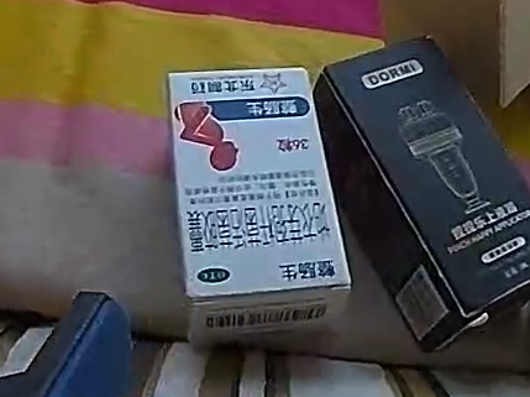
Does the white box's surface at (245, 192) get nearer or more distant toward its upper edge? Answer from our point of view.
more distant
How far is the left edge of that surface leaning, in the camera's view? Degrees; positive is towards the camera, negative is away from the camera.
6
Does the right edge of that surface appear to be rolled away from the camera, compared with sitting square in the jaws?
yes
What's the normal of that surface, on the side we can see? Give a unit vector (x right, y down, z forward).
[0.11, -0.45, -0.89]
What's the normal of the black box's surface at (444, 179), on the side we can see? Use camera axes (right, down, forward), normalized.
[0.10, -0.44, -0.89]
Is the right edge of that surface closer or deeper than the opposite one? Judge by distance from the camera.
deeper
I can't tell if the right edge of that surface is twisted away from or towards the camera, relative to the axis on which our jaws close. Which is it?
away from the camera
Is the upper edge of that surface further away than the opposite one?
yes
